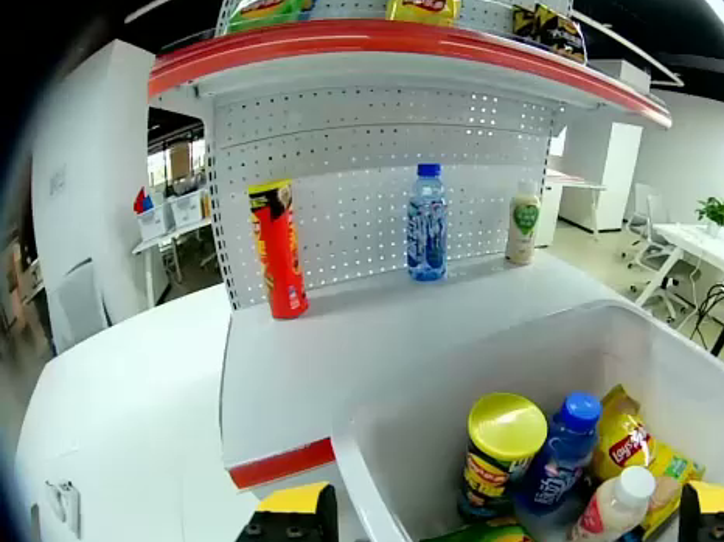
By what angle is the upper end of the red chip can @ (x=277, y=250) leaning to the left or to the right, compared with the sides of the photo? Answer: 9 degrees left.
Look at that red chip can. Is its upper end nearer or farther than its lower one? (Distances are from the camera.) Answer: Nearer.
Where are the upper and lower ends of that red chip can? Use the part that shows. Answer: (x=270, y=181) and (x=292, y=318)
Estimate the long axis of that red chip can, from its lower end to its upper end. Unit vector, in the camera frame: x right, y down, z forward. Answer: x=-0.10, y=-0.92, z=-0.39
